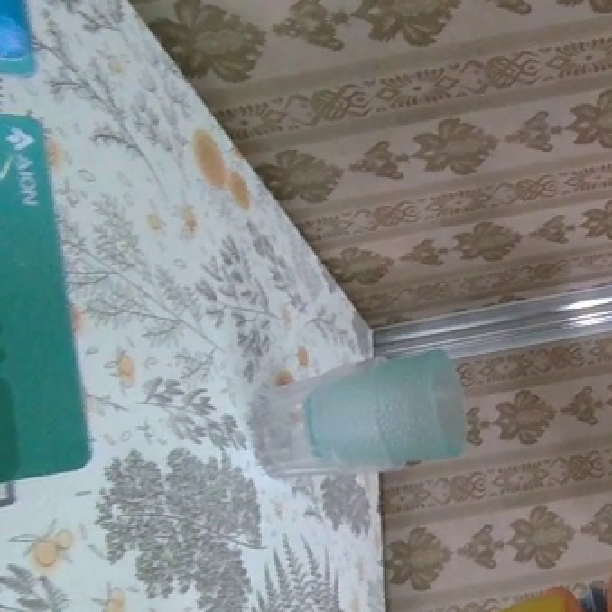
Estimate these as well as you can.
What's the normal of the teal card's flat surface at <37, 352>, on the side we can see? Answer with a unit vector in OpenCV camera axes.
[0.25, -0.20, -0.95]
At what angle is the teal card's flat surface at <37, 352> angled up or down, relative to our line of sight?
8° up
